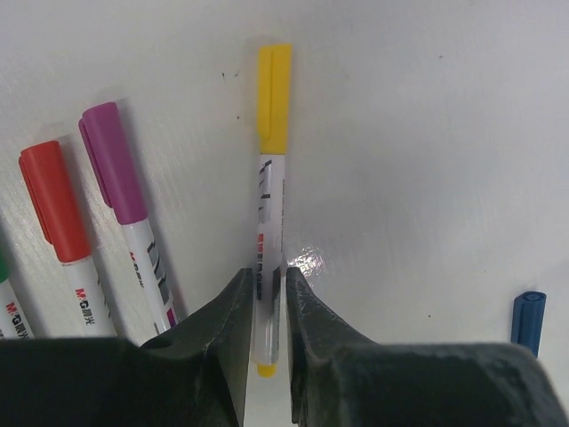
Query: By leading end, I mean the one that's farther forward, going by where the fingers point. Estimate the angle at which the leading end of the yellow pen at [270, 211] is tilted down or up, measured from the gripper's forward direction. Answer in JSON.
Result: {"direction": "up", "degrees": 57}
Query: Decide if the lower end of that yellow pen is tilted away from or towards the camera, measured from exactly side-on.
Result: Away
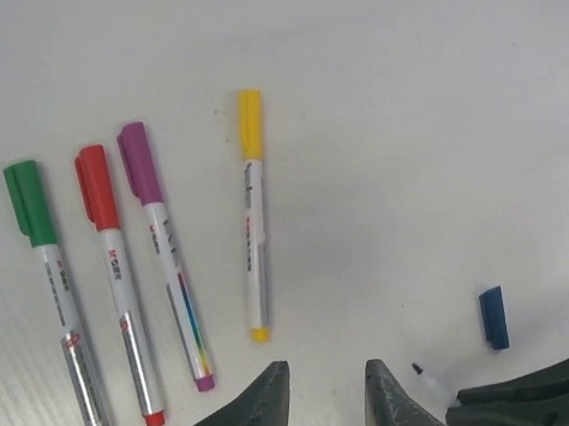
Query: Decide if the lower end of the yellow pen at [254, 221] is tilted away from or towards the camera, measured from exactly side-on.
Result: Towards
